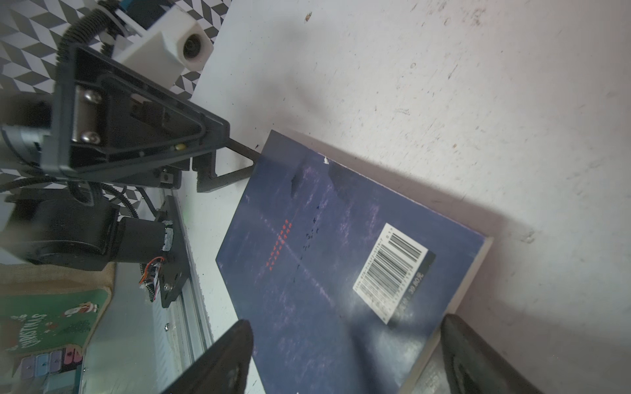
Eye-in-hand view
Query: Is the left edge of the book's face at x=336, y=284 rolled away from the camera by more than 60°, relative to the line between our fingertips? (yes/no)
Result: No.
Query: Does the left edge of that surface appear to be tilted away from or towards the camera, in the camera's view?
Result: Away.
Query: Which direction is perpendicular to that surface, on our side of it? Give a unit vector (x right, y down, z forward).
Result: x=-0.68, y=-0.24, z=-0.69
